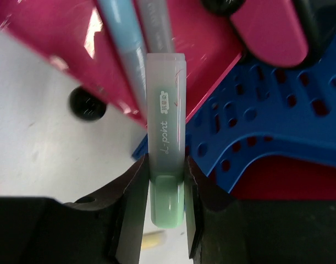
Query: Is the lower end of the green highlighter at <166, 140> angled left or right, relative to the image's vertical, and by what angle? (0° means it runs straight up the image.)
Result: Right by 1 degree
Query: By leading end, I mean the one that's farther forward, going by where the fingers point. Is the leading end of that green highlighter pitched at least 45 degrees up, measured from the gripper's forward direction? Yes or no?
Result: Yes
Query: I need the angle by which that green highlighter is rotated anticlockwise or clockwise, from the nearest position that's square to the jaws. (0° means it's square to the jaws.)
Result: Anticlockwise by 1 degree
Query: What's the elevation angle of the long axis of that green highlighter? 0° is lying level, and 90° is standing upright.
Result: 5 degrees
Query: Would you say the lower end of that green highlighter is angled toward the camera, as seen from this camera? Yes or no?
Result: No
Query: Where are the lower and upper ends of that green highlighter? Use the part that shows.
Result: <168, 228> and <164, 53>
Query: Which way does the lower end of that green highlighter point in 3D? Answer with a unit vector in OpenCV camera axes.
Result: x=0.02, y=0.96, z=0.29
